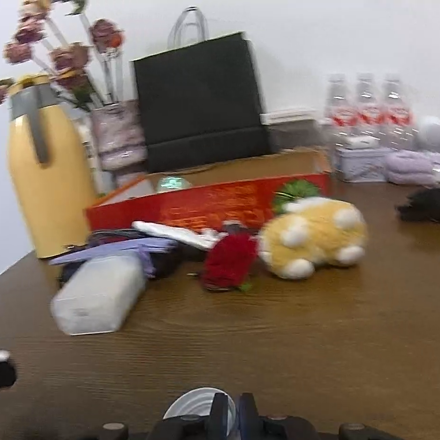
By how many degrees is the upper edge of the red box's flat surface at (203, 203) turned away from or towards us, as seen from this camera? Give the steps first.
Normal (right, down, forward): [-0.19, 0.33, -0.93]
Result: towards us by 17°
